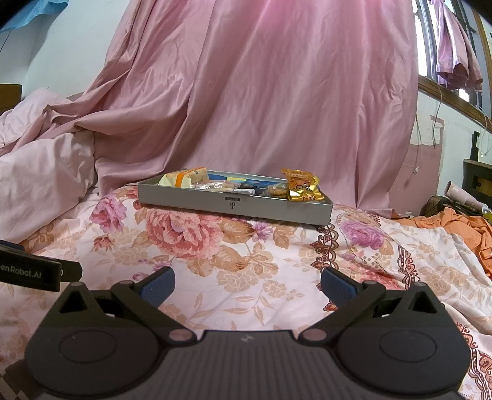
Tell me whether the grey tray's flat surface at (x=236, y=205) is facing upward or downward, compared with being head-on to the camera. down
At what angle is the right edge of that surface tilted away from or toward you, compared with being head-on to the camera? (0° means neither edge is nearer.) toward by 11°
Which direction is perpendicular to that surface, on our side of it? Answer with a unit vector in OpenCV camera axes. [-0.14, 0.38, -0.91]
